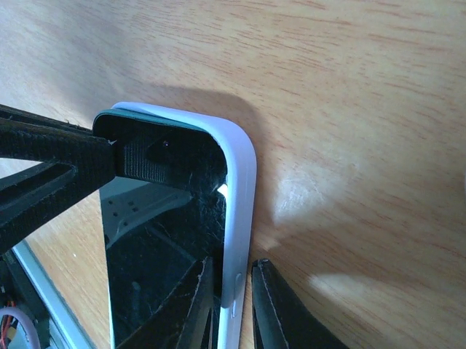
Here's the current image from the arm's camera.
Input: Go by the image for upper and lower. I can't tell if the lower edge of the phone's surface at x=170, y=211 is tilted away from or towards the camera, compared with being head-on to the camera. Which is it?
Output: Away.
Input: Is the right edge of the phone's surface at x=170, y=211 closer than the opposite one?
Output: Yep.
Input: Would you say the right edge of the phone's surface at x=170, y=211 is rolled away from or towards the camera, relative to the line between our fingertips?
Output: Towards.
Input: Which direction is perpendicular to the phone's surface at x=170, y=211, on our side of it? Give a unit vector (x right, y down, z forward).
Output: [-0.55, 0.25, -0.80]
